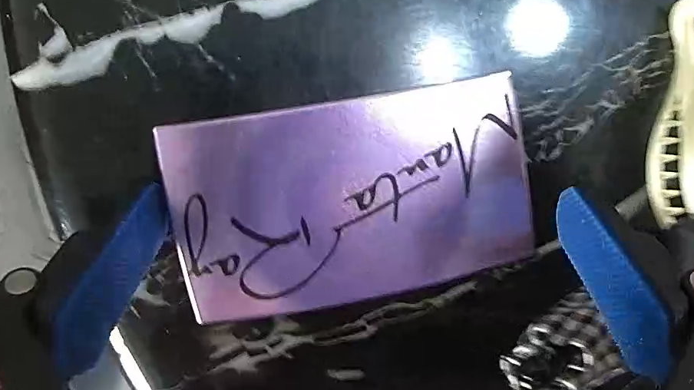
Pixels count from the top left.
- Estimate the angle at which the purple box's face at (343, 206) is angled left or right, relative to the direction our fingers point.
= right by 9°
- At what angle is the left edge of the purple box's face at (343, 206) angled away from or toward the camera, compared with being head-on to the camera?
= toward by 8°
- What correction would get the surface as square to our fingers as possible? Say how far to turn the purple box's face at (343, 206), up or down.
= turn it down by 23°
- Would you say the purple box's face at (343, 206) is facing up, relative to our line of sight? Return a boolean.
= false
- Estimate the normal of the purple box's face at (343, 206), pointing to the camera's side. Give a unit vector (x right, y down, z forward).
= [0.14, 0.19, -0.97]
